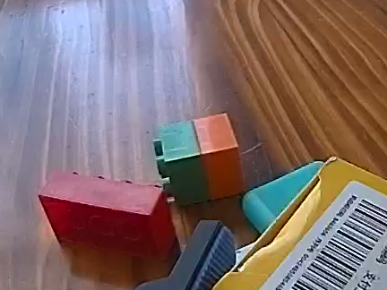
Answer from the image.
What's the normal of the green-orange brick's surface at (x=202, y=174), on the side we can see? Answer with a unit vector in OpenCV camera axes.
(0.12, 0.56, -0.82)
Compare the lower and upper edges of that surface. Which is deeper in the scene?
Lower.
